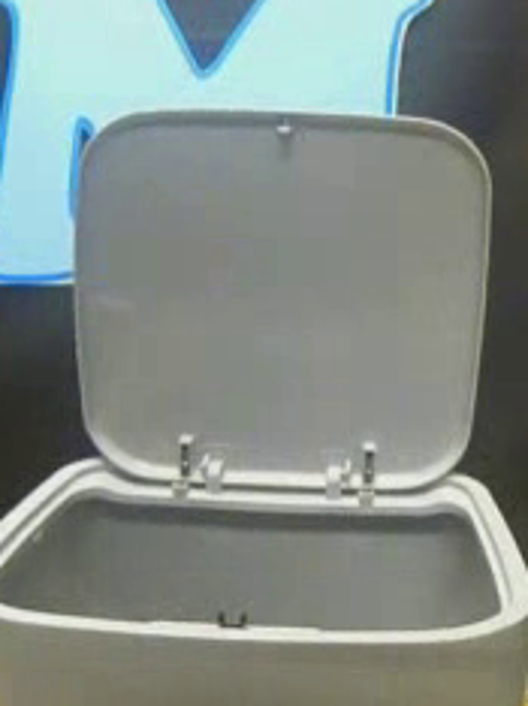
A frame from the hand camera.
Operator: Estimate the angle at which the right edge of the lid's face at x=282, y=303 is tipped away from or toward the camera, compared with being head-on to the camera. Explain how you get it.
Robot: Normal (right, down, forward): (-0.04, 0.30, -0.95)
Result: 2 degrees toward
